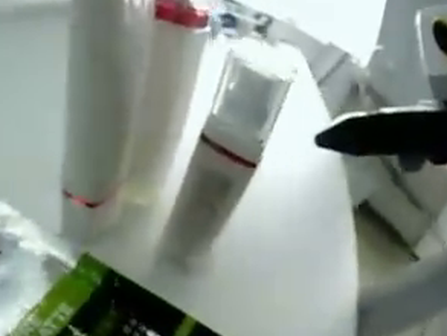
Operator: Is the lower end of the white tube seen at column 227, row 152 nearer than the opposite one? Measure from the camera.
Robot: no
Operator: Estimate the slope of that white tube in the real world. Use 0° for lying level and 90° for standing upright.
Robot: 86°
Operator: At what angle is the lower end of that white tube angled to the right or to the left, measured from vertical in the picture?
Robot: 21° left
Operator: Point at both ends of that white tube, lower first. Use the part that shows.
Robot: column 176, row 261 and column 262, row 40
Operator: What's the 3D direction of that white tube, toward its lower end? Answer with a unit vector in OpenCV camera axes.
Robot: x=-0.39, y=0.82, z=0.42
